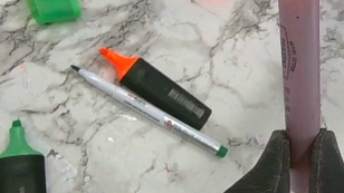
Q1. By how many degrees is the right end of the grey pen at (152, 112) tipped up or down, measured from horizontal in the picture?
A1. 29 degrees down.

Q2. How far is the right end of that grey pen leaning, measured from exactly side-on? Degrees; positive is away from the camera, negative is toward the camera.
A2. 1

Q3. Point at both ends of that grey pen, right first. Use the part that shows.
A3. (226, 153) and (70, 67)

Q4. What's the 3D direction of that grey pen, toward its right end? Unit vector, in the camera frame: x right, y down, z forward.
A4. [0.85, 0.52, 0.03]

